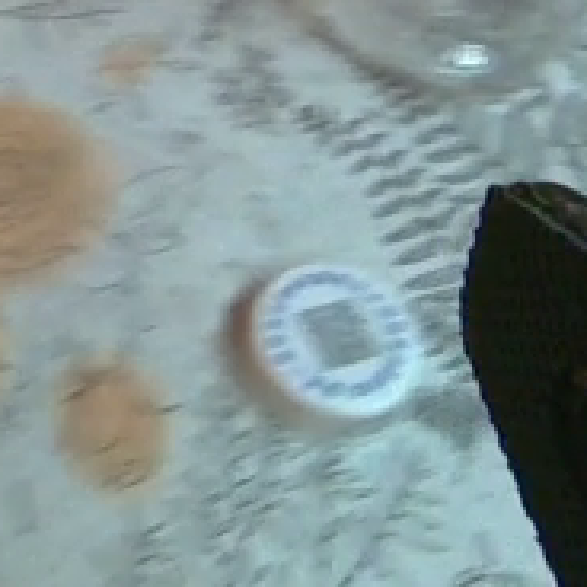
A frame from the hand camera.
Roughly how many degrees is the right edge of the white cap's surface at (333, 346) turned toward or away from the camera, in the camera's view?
8 degrees away from the camera.
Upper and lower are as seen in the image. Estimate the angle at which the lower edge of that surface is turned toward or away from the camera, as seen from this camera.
24 degrees toward the camera.
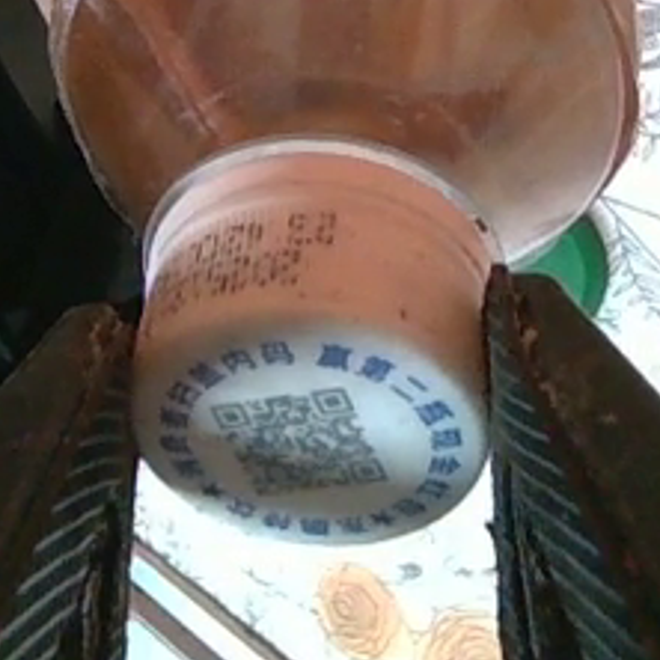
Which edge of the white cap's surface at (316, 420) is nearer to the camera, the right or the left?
The right edge.
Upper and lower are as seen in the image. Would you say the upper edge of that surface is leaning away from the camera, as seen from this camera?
No.
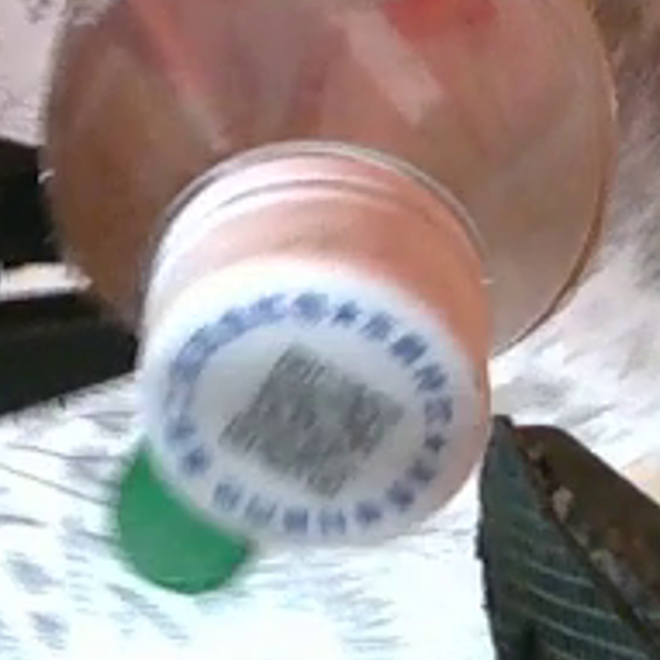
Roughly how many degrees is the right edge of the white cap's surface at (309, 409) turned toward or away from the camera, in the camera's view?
4 degrees toward the camera.
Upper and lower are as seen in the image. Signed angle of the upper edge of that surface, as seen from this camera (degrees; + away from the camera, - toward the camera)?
-32
